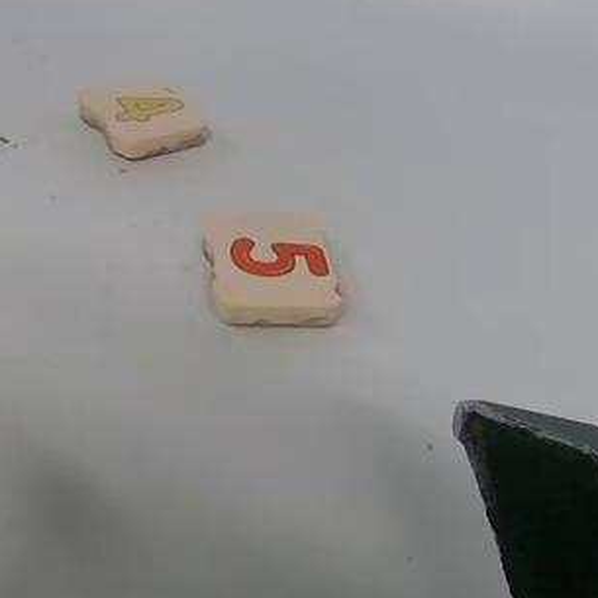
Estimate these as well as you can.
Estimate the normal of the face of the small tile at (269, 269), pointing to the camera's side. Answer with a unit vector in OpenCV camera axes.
[0.14, -0.78, -0.61]
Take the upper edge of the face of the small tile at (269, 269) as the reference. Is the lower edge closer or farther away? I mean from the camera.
closer
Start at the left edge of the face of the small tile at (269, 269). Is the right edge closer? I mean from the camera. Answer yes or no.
no
